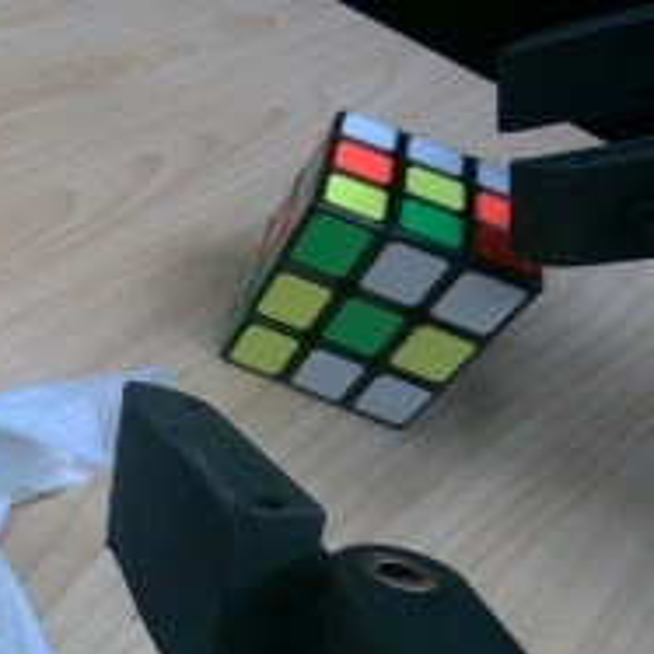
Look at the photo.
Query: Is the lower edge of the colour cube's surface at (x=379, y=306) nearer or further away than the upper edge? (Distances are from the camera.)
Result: Further away
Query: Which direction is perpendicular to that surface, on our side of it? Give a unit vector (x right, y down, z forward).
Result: (-0.04, 0.58, -0.81)
